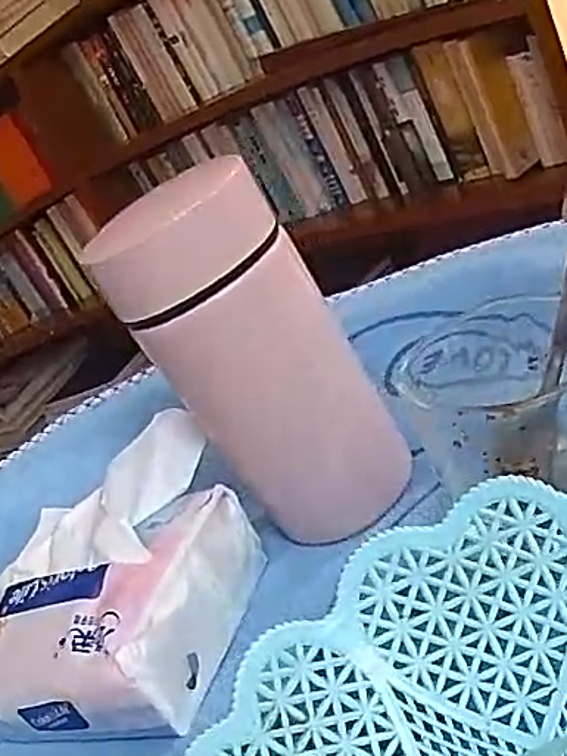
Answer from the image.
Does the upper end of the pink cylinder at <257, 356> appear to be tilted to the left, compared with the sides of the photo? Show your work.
Ends: upper <153, 188>; lower <365, 527>
Result: Yes.
